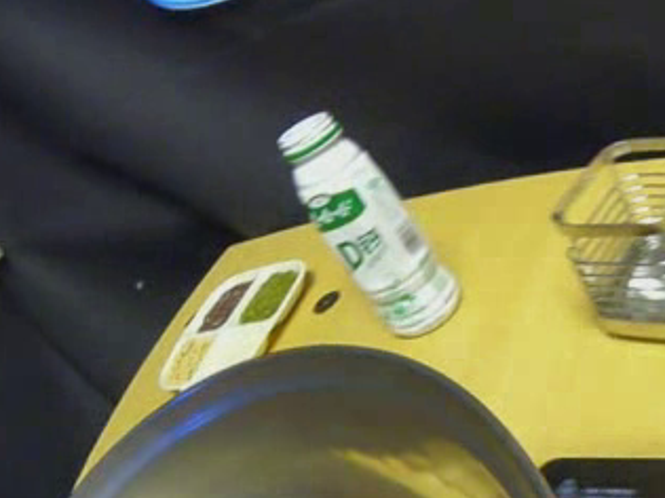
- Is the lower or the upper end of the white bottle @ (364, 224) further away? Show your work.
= Ends: upper (298, 122); lower (436, 326)
Axis, lower to upper (right, down, forward): [-0.53, -0.75, -0.39]
Result: The lower end.
